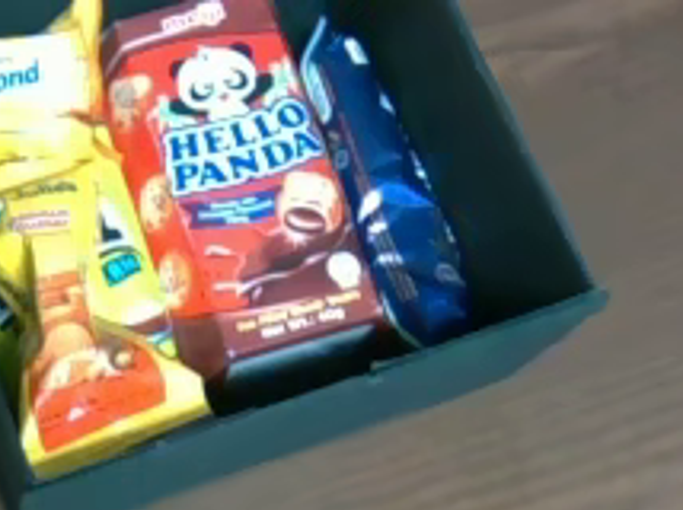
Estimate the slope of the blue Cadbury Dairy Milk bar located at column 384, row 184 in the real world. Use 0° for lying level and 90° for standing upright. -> 1°
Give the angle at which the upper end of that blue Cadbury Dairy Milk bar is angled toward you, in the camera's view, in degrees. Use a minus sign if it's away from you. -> -21
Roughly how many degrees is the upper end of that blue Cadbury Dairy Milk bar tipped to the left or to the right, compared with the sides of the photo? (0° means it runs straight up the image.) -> left by 22°
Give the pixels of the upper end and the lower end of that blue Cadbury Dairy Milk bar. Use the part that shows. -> column 320, row 22 and column 445, row 338
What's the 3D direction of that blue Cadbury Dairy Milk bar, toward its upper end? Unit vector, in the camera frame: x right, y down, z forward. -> x=-0.36, y=-0.87, z=0.32
